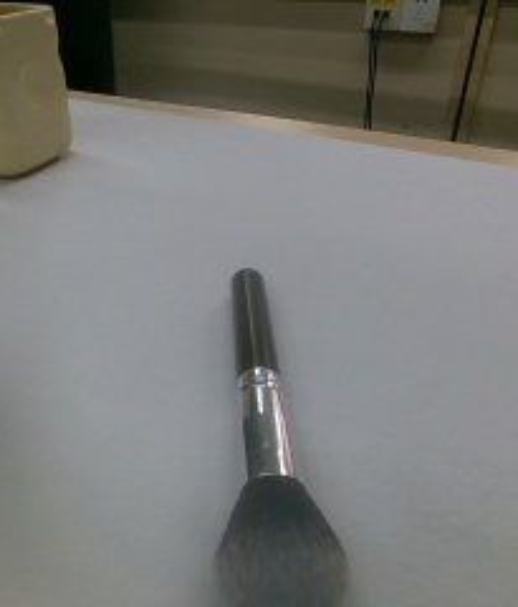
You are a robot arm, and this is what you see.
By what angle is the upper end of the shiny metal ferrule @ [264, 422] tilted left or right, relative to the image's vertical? left by 8 deg
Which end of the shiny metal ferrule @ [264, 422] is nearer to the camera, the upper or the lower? lower
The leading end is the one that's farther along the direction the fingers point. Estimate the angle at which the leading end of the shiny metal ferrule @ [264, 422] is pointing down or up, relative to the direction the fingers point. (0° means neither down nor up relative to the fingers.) up by 18 deg
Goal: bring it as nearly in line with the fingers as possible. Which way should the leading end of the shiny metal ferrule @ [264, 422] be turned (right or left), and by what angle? turn it right by 1 deg
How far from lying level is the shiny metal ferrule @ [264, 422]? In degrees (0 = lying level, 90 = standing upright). 1 deg
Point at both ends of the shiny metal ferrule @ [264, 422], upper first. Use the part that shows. [256, 367] and [272, 479]
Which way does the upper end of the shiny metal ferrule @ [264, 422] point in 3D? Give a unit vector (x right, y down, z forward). [-0.10, -0.59, 0.80]
